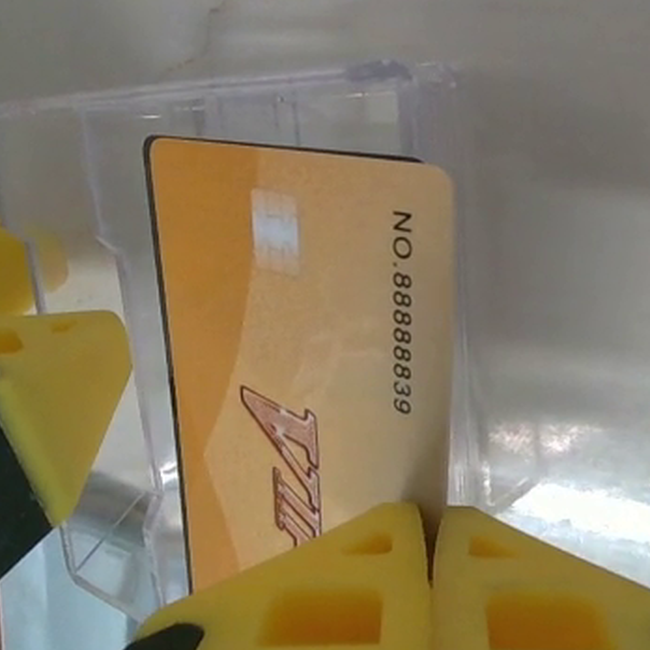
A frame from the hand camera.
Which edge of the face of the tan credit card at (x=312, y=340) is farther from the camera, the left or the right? The left edge.
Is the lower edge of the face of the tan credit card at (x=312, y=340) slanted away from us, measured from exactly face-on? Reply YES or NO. YES
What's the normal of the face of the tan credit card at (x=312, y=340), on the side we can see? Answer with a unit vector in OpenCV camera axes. x=-0.63, y=0.28, z=-0.72
